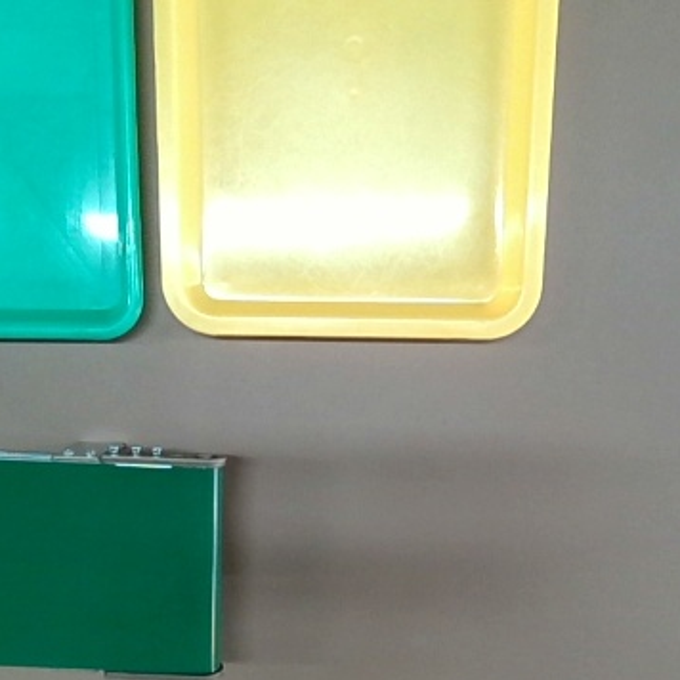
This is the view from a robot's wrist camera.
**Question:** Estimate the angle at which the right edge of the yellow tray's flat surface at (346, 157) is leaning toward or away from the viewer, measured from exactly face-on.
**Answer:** 0 deg

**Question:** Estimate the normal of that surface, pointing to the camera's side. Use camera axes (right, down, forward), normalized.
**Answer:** x=0.00, y=0.03, z=-1.00

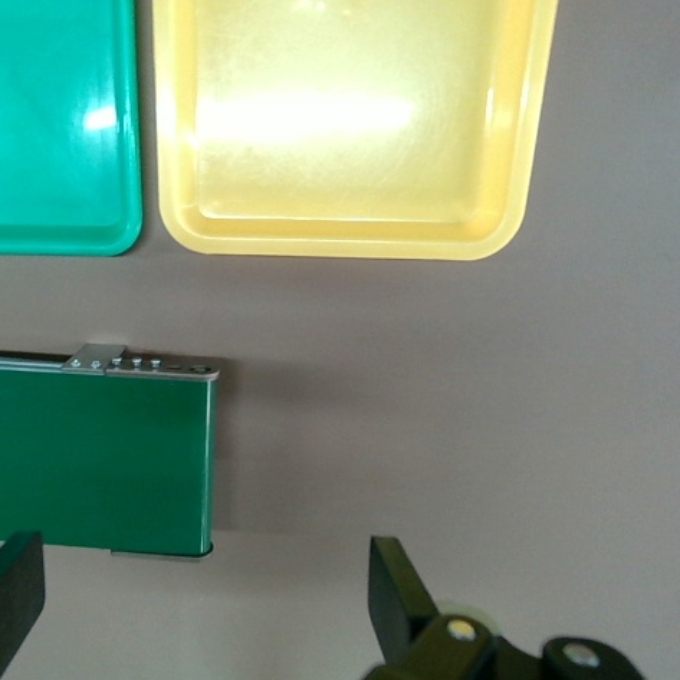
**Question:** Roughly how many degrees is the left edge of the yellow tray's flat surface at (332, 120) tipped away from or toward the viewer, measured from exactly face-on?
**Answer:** toward by 5 deg

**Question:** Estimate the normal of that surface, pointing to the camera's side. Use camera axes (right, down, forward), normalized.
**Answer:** x=0.09, y=0.28, z=-0.95

